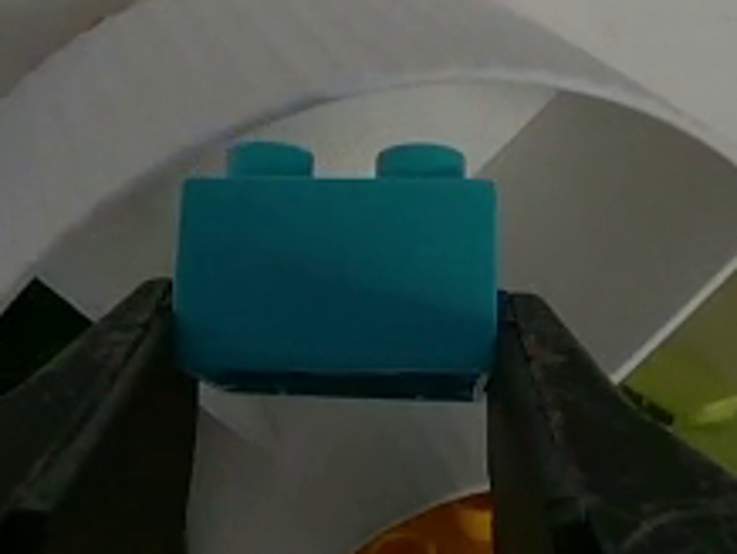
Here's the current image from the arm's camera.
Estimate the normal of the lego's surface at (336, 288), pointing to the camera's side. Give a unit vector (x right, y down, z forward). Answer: [-0.04, -0.14, -0.99]
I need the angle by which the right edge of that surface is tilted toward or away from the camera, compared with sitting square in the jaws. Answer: 1 degree toward the camera
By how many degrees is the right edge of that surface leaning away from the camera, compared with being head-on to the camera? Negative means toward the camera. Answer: -4
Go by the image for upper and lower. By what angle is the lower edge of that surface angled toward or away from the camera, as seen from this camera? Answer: 7 degrees toward the camera
